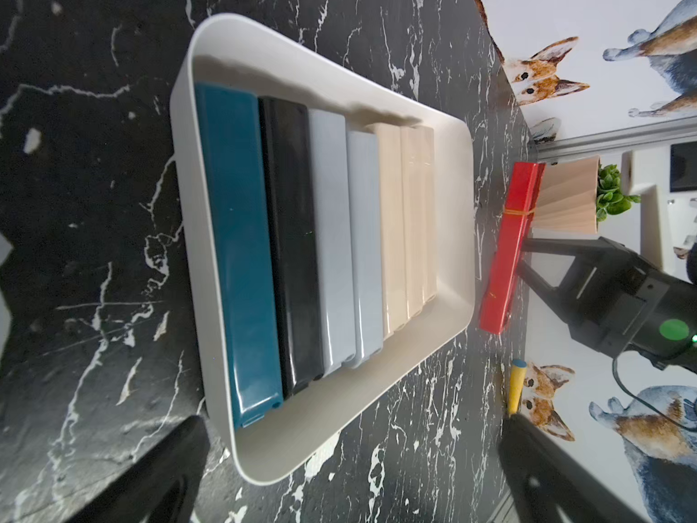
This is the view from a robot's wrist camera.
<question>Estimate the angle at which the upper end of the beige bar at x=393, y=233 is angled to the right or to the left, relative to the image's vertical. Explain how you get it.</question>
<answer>Ends: upper x=389, y=122; lower x=396, y=338
Result: 2° left</answer>
